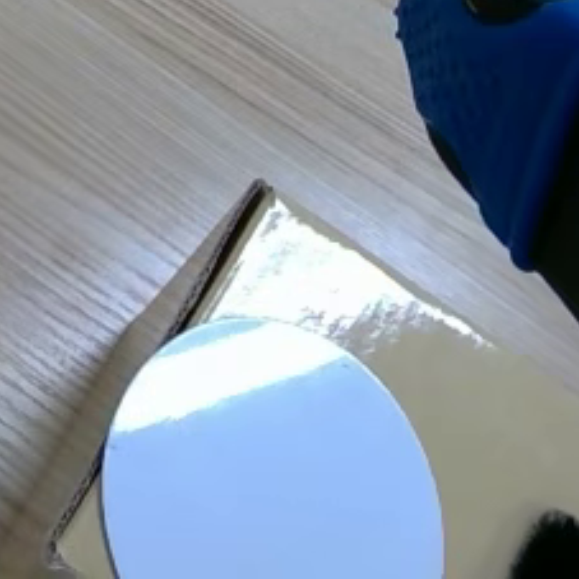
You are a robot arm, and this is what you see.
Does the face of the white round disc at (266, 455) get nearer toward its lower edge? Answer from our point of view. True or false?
True.
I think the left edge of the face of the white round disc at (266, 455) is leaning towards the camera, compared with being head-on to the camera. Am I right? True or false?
True.
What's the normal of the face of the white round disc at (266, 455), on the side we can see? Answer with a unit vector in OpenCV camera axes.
(0.36, -0.33, -0.87)
